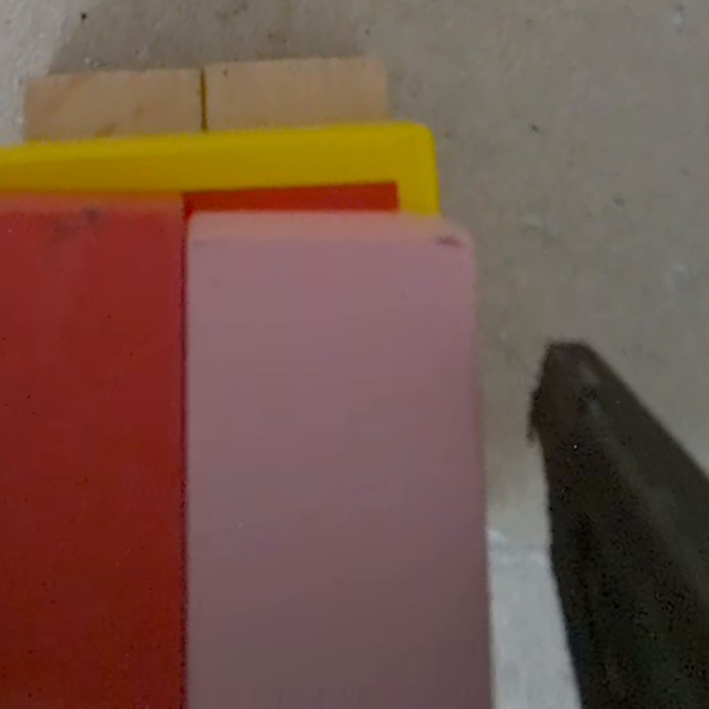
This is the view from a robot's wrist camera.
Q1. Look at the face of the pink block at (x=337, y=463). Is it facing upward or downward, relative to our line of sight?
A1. Down.

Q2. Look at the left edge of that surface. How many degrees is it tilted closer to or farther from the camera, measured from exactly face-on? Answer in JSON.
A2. {"direction": "closer", "degrees": 6}

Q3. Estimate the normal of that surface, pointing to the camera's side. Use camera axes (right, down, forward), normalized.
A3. (0.13, 0.24, -0.96)

